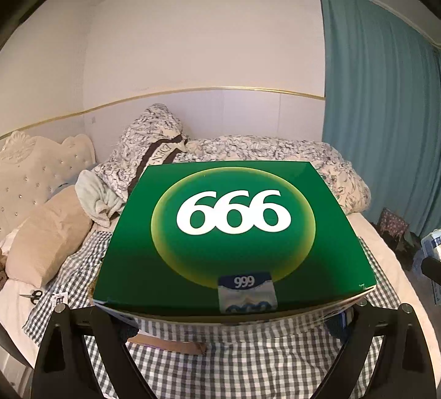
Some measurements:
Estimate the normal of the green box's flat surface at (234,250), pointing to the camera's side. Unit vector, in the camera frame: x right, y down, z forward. (-0.05, -0.73, -0.68)
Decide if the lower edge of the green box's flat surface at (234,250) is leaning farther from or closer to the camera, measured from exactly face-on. closer
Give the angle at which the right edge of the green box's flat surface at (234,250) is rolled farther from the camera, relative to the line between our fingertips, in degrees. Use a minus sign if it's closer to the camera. -1
